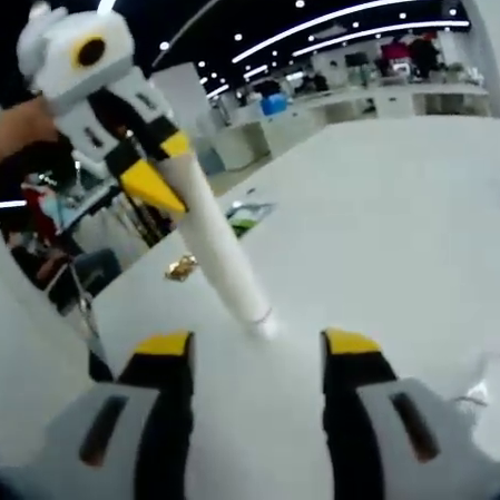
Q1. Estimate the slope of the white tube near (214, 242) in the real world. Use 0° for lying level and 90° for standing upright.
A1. 85°

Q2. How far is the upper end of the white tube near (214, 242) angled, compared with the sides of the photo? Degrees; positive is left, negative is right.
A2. 26

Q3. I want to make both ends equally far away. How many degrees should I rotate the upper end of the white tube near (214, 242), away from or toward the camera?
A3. turn it away from the camera by 27°

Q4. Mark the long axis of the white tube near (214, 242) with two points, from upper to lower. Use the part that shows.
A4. (176, 156) and (257, 326)

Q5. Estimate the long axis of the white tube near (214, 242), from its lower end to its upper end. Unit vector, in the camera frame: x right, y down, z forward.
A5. x=-0.34, y=-0.82, z=-0.47

